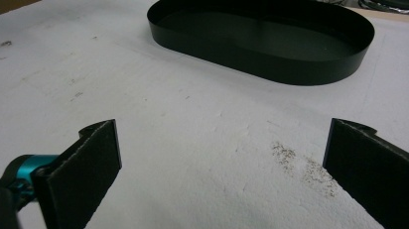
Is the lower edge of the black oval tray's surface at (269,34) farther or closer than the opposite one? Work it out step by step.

Normal (right, down, forward): (-0.08, -0.68, -0.73)
Result: closer

